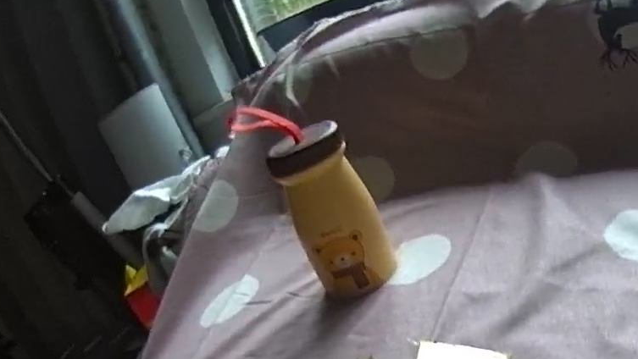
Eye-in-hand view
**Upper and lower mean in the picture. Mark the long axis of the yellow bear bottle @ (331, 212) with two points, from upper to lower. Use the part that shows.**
(297, 131) and (367, 293)

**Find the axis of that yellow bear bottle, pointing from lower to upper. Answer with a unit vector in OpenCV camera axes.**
[-0.39, -0.89, -0.23]

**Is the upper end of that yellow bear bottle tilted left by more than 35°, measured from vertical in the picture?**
Nope.

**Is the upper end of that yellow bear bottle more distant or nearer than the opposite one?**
Nearer.

